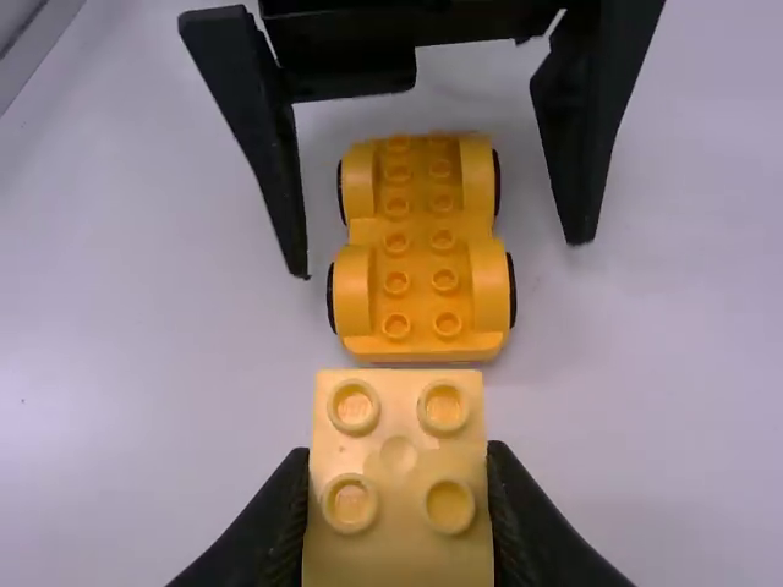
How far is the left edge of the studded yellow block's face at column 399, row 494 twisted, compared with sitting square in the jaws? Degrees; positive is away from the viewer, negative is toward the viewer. 1
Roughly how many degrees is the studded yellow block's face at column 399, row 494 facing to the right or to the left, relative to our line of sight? To the left by 1°.
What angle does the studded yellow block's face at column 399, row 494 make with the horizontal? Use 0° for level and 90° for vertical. 8°.
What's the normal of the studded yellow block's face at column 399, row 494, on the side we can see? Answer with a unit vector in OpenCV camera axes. [-0.04, -0.39, -0.92]
